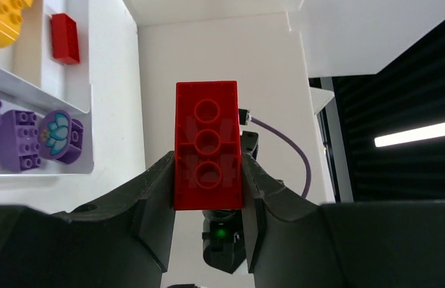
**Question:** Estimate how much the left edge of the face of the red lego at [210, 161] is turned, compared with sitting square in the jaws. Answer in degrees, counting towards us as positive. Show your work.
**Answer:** Normal (right, down, forward): (0.01, -0.25, -0.97)
Line between the fingertips: (1.00, -0.01, -0.01)
Result: 1

